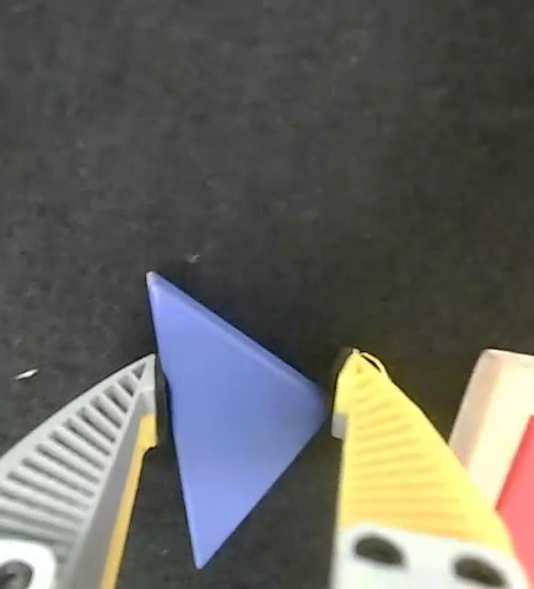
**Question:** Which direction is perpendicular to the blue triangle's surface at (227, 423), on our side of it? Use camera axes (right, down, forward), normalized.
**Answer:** [0.07, 0.29, -0.95]

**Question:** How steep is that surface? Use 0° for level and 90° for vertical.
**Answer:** 5°.

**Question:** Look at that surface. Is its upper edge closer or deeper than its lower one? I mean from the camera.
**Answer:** Closer.

